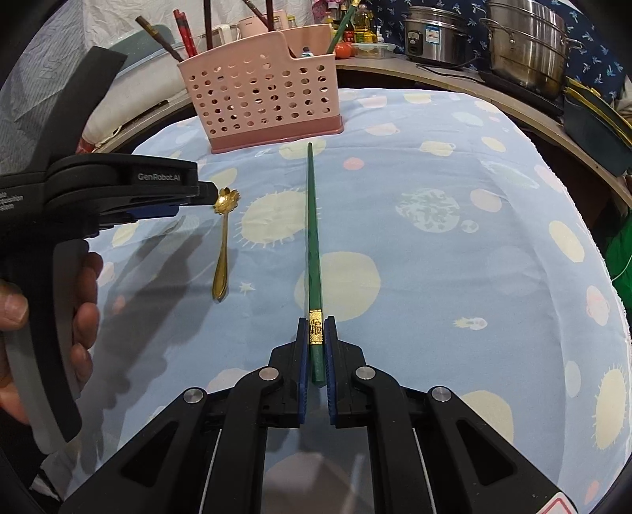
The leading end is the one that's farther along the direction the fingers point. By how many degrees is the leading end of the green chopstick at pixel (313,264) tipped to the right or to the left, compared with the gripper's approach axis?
Left by 3°
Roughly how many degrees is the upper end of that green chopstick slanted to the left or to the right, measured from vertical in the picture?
Left by 2°
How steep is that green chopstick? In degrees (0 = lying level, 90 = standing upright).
3°
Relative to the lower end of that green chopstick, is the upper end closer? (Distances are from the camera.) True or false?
False
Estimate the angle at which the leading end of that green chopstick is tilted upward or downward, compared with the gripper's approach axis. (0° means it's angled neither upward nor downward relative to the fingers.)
Up by 37°
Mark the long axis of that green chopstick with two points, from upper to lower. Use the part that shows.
(309,142) and (318,386)
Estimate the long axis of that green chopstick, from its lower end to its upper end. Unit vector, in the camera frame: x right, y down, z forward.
[-0.03, -0.76, 0.65]
